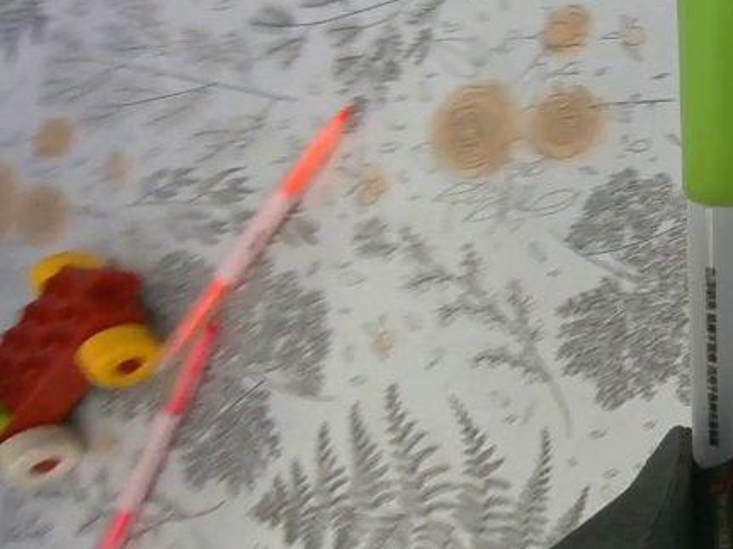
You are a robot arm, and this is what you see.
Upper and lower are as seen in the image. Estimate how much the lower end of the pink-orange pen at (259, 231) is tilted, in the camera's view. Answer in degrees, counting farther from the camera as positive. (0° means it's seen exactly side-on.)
18
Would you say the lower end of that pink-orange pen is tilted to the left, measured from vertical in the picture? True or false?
True
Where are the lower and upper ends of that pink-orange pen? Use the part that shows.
(161, 364) and (351, 108)
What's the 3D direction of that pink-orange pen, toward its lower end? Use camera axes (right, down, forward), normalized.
[-0.55, 0.78, 0.28]
